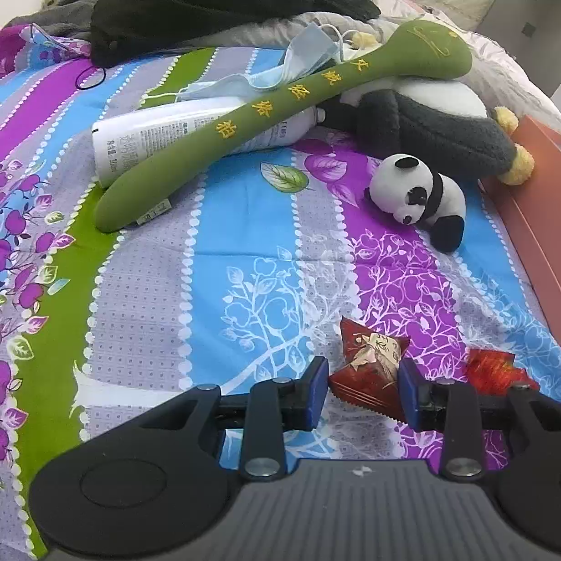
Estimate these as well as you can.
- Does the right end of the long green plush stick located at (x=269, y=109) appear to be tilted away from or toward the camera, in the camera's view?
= away
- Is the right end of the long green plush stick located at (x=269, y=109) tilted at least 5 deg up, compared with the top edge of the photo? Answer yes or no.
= yes
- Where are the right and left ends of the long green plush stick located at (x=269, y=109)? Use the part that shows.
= (x=466, y=39) and (x=95, y=225)
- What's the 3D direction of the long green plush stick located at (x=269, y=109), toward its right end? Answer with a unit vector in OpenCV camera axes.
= x=0.77, y=-0.61, z=0.18
